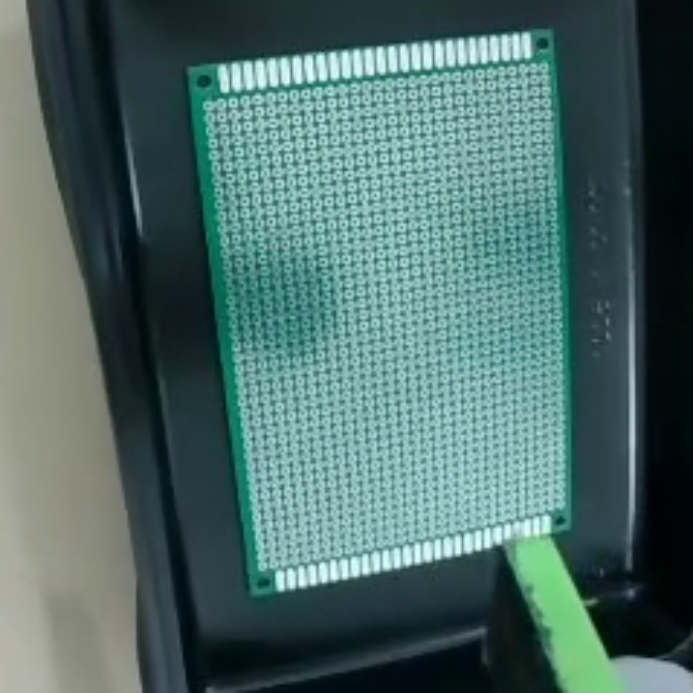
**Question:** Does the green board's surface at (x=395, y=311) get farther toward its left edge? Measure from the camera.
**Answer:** No

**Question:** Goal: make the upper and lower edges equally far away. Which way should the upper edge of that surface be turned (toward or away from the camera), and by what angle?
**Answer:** Turn it 16° away from the camera

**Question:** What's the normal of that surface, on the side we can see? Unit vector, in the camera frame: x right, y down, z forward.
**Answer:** [0.25, 0.29, -0.92]

